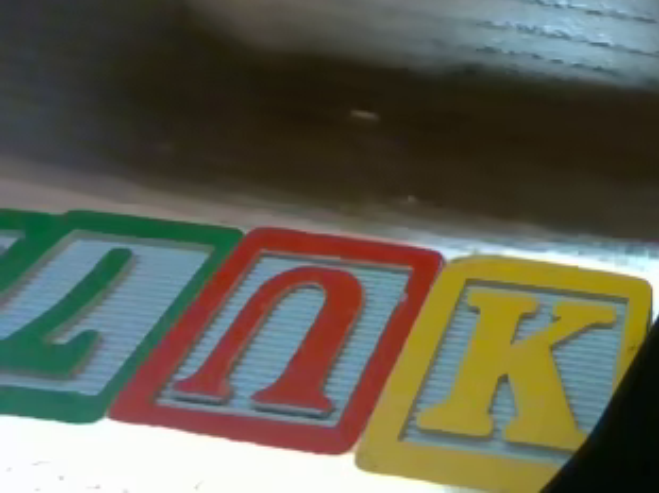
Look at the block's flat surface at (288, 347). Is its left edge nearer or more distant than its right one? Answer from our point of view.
more distant
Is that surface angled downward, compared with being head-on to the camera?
no
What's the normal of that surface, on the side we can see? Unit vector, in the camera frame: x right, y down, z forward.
x=-0.32, y=-0.65, z=-0.69
